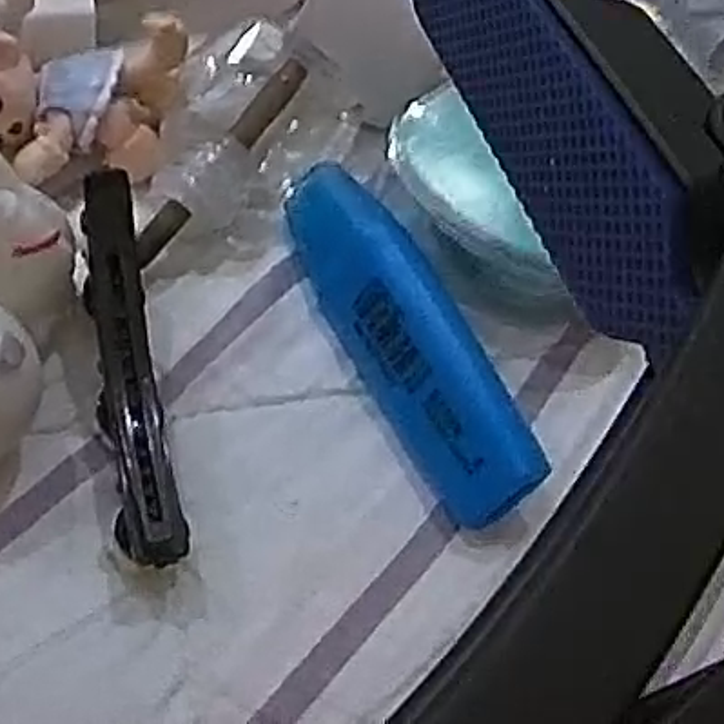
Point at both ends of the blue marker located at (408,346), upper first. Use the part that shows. (297,175) and (517,512)
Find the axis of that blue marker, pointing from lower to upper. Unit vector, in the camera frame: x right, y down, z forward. [-0.46, -0.77, 0.43]
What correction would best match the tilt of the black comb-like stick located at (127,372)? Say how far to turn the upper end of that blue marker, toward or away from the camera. Turn it toward the camera by 5°
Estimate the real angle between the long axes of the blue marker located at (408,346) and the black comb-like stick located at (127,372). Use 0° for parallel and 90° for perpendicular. 13°
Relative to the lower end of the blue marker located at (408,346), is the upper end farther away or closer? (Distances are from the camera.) Farther away
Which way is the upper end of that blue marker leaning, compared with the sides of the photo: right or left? Left
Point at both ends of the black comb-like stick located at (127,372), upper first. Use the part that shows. (96,168) and (156,571)
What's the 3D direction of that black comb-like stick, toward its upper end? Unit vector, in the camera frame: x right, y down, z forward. [-0.28, -0.89, 0.35]
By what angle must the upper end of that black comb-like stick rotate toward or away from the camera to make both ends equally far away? Turn it toward the camera by 24°
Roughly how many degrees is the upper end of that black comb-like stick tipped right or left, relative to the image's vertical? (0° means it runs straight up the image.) Left by 9°
